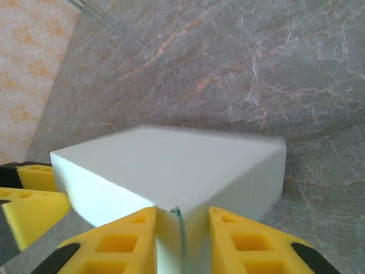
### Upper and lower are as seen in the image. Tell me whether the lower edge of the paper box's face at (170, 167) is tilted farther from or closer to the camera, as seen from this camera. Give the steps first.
Normal (right, down, forward): [-0.10, -0.96, -0.27]
Result: closer

